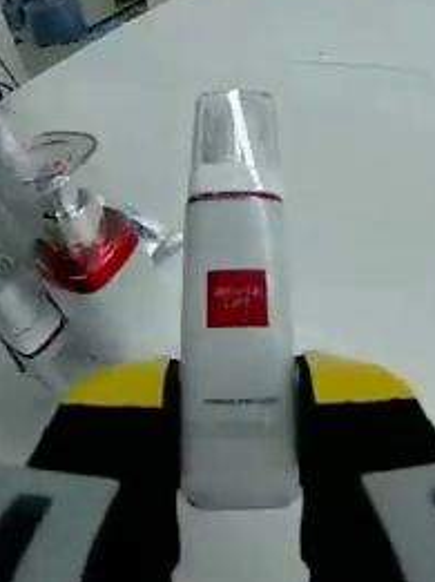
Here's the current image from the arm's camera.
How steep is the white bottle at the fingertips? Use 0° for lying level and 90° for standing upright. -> 19 deg
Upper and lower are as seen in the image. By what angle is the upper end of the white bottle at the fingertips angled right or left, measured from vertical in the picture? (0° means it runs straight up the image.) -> 0 deg
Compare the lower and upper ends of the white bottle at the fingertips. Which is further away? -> upper
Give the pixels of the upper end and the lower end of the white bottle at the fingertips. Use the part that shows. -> (237, 90) and (239, 508)
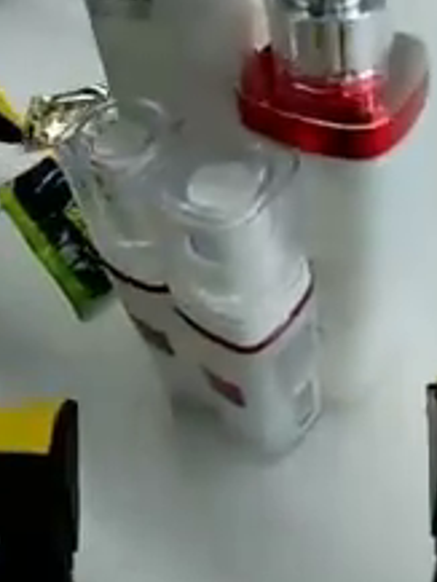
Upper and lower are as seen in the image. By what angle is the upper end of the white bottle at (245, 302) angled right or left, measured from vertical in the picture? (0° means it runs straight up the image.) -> left by 11 deg
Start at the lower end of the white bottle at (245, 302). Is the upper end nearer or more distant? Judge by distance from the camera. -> nearer
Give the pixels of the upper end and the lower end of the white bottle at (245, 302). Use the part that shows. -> (215, 149) and (276, 455)
